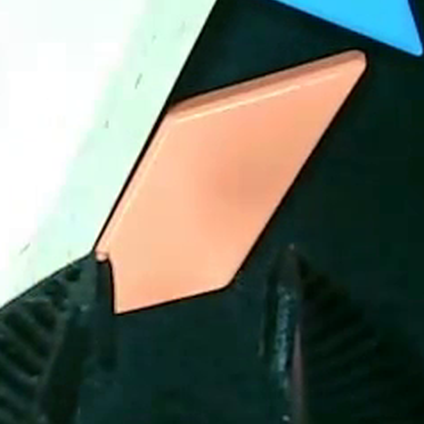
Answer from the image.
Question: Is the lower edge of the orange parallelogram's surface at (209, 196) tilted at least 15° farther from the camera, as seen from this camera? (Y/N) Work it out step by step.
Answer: Normal (right, down, forward): x=0.03, y=0.48, z=-0.88
Result: Y

